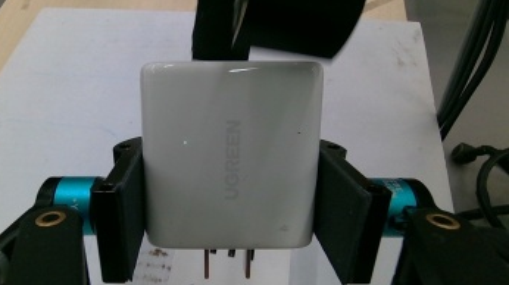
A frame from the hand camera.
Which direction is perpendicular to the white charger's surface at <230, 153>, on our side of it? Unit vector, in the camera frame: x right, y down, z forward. x=0.14, y=0.17, z=-0.97
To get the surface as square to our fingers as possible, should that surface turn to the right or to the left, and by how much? Turn it 2 deg right
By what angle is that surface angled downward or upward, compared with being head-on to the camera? 12 deg down
